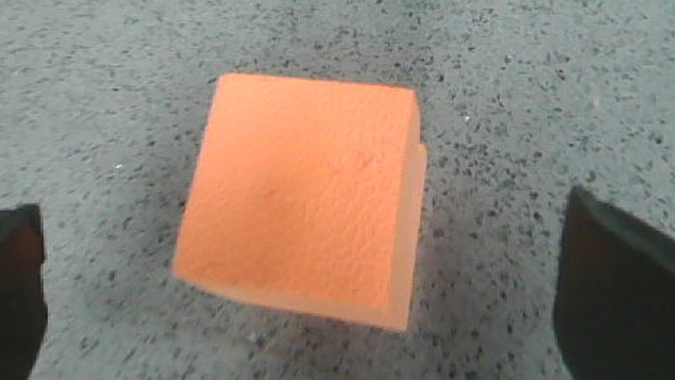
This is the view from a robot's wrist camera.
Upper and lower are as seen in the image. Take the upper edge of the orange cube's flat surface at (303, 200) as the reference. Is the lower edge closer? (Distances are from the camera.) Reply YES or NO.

YES

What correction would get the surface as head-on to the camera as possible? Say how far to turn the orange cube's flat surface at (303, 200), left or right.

turn it 12 deg right

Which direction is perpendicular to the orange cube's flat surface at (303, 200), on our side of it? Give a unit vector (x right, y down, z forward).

(-0.16, -0.24, -0.96)

